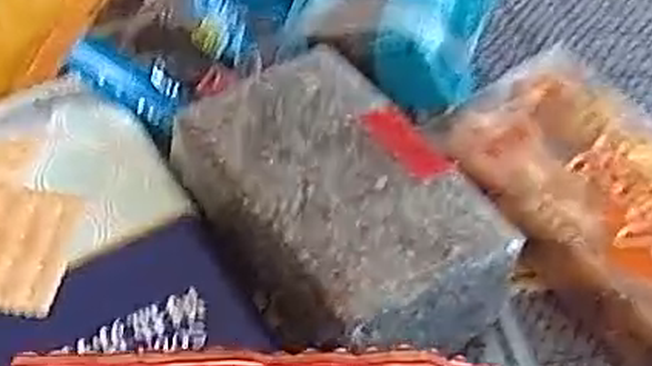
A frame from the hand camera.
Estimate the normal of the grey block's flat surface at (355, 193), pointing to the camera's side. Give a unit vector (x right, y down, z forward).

[0.04, -0.67, -0.74]

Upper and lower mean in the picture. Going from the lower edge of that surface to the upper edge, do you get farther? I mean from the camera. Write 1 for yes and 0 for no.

1

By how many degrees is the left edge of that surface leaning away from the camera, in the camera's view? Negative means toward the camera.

-5

